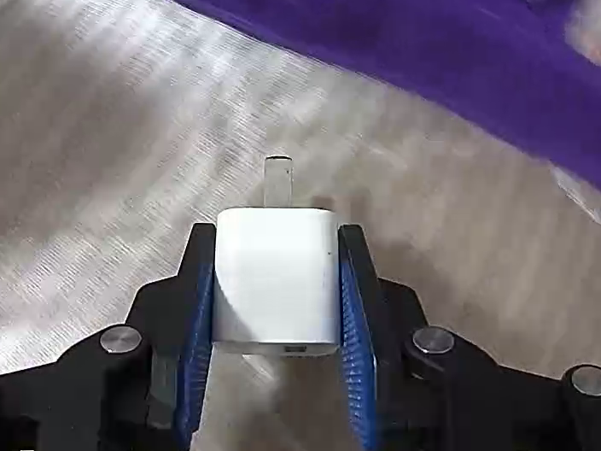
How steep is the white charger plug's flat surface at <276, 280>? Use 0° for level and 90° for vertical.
4 deg
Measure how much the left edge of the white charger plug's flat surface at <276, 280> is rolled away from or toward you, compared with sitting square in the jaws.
away by 5 deg
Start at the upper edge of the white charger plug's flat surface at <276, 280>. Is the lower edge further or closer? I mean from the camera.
closer
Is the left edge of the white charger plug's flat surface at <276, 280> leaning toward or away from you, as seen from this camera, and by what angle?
away by 5 deg
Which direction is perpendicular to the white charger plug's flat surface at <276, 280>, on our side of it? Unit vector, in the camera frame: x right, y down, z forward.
(-0.05, -0.27, -0.96)
